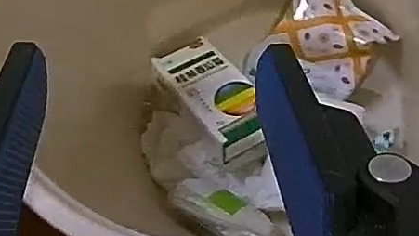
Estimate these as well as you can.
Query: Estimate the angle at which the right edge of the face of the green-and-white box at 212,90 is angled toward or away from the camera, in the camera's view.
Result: toward by 4°
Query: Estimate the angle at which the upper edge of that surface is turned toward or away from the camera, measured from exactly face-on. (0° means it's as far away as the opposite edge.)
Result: away by 40°
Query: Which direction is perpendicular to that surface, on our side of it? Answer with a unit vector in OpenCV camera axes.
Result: (-0.05, -0.61, -0.79)
